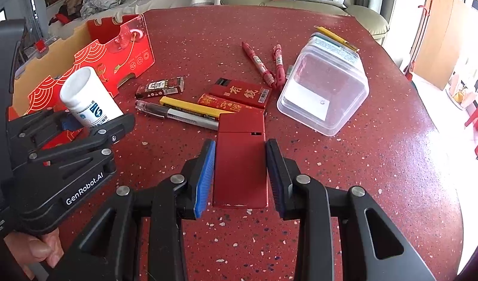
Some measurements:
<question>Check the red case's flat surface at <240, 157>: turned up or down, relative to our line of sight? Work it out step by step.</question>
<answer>Normal (right, down, forward): [-0.02, -0.42, -0.91]
Result: up</answer>
